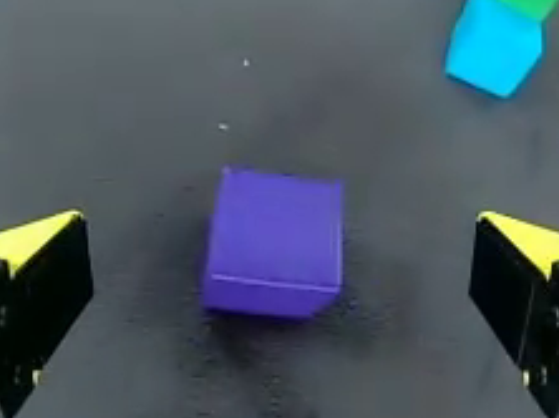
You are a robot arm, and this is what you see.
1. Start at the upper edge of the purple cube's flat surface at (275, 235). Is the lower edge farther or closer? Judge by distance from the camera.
Closer
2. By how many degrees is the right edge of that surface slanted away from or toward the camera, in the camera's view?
Away from the camera by 11 deg
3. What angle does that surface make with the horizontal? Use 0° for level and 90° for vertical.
2 deg
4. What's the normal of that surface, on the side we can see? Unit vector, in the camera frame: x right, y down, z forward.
x=0.19, y=-0.39, z=-0.90
